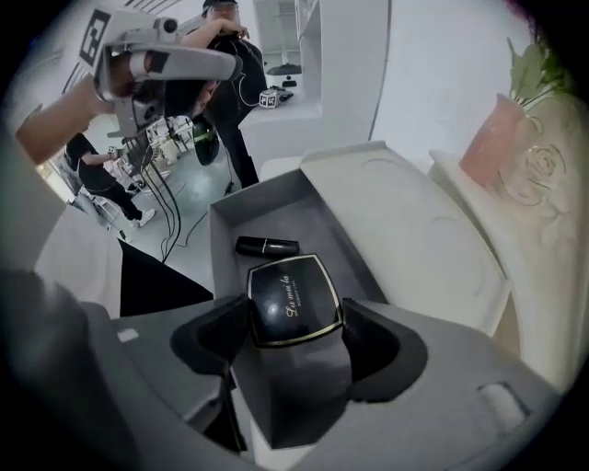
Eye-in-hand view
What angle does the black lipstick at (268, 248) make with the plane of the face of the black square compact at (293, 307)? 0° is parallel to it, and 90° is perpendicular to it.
2 degrees

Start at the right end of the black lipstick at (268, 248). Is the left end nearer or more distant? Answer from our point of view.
More distant

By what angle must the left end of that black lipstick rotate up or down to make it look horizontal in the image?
Turn it 5 degrees down

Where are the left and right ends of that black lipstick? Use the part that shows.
(235, 245) and (299, 250)

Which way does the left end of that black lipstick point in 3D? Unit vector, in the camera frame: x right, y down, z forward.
(-0.99, -0.06, 0.12)

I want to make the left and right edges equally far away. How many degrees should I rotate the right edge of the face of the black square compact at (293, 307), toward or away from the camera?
Turn it 2 degrees away from the camera

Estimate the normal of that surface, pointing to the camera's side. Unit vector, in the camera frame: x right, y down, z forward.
(-0.03, -0.50, -0.86)

